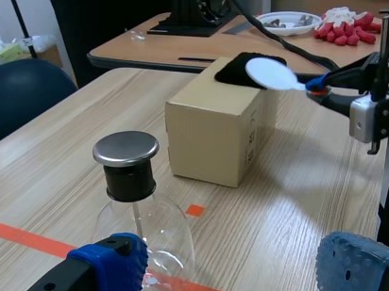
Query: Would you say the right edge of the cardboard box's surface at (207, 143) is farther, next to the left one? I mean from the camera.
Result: No.
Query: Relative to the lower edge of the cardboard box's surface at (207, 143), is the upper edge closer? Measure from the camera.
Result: Yes.
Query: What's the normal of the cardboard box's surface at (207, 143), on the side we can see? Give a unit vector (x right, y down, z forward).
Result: (-0.40, 0.48, -0.78)
